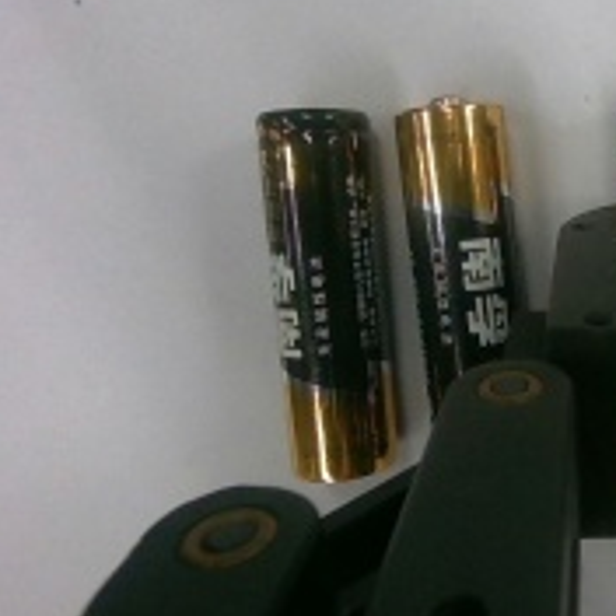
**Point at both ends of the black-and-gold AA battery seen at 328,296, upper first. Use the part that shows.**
307,111 and 348,478

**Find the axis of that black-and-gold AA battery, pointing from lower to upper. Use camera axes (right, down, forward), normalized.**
x=-0.11, y=-0.98, z=-0.14

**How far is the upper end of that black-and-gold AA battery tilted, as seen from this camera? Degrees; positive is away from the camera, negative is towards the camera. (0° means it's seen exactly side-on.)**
-8

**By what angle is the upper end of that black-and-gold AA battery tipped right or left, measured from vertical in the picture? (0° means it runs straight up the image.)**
Left by 6 deg.

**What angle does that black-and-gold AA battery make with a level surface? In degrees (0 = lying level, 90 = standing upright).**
1 deg.

